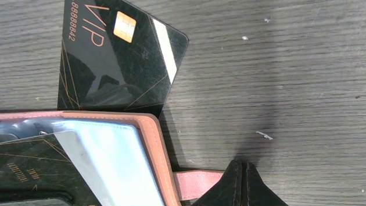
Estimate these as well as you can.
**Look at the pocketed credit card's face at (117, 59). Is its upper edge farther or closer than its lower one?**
Closer

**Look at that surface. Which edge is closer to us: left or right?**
The right edge

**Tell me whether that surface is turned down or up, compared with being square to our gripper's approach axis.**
Up

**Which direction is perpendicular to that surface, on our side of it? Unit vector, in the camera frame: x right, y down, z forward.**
(-0.33, 0.43, -0.84)

